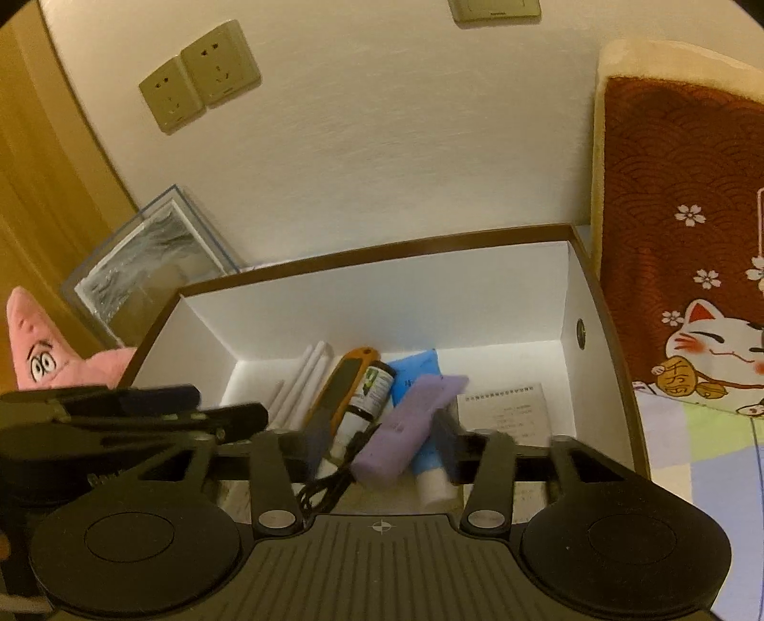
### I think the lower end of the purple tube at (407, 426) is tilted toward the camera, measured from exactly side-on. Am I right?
Yep

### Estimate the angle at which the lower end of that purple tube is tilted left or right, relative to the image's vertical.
Left by 35 degrees

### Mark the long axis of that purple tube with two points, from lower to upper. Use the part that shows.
(364, 486) and (449, 365)

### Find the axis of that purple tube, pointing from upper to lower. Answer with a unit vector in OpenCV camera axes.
[-0.54, 0.55, -0.64]

